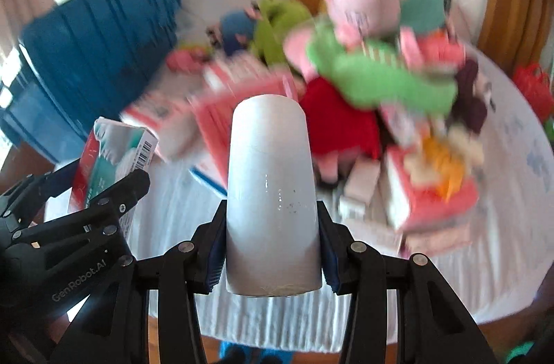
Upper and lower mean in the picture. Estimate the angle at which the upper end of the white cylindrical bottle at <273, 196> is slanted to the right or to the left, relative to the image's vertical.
4 degrees to the left
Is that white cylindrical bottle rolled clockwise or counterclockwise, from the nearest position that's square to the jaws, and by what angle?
5 degrees counterclockwise
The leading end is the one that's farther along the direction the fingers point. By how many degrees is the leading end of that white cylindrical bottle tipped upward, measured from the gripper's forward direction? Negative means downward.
48
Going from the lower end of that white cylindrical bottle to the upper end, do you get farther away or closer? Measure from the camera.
farther away
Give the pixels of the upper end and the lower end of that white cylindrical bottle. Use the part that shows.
<266, 94> and <280, 296>
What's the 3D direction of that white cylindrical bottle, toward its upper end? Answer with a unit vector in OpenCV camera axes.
[-0.08, -0.95, 0.31]
